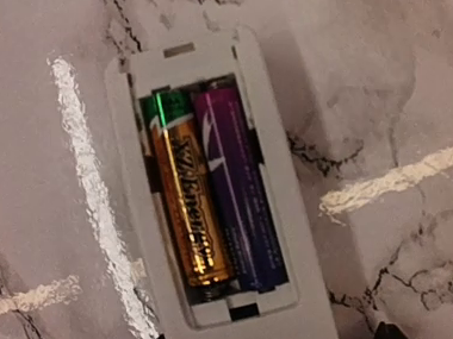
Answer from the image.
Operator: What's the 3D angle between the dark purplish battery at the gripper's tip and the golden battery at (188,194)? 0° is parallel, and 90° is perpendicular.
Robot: 1°
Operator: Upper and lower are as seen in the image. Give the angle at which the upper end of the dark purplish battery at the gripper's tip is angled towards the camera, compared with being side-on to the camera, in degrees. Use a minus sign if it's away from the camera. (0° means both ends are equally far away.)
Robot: -2
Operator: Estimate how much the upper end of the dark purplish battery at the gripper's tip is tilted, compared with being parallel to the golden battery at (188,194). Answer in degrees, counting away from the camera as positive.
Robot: -1
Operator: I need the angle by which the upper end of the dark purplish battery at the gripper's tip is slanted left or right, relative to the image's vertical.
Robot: 14° left
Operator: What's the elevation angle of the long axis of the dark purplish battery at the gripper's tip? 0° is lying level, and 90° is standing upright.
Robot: 0°
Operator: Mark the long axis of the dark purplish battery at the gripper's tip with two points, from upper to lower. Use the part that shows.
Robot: (215,87) and (266,291)
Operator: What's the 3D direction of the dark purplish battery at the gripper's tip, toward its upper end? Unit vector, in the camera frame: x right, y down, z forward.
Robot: (-0.23, -0.97, 0.09)
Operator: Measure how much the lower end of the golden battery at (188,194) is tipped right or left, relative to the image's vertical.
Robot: 13° right
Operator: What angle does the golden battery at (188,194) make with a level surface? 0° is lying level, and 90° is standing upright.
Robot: 1°
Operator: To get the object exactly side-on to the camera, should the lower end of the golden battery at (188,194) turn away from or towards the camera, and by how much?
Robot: turn it 5° away from the camera
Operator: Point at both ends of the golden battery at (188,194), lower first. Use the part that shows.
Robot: (214,296) and (166,90)
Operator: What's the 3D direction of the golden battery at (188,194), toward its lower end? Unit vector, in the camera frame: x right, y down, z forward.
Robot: (0.23, 0.97, -0.12)
